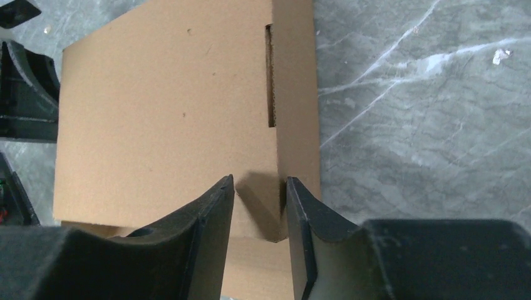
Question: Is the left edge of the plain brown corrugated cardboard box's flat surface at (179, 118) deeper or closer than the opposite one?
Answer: Deeper

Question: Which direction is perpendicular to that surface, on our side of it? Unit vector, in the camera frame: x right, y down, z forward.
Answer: [-0.51, -0.07, -0.85]

